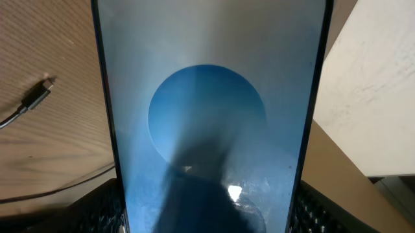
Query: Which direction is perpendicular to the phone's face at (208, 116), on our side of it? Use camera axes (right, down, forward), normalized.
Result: [-0.06, 0.34, -0.94]
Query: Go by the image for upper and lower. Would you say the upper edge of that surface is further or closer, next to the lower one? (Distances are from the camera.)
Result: closer
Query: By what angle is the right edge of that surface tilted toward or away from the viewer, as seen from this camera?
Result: 3° toward the viewer
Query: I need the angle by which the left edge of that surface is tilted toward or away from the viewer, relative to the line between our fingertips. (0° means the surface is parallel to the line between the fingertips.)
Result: 3° away from the viewer
